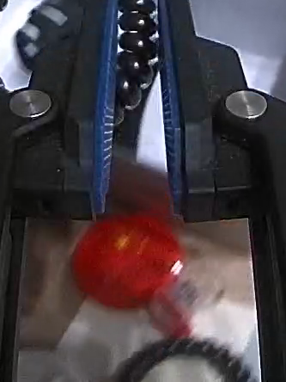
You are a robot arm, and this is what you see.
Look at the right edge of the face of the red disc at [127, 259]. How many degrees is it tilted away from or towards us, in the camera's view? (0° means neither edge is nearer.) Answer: Towards us by 13°.
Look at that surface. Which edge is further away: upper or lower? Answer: The upper edge.
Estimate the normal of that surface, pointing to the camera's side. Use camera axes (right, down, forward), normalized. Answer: x=-0.19, y=-0.31, z=-0.93
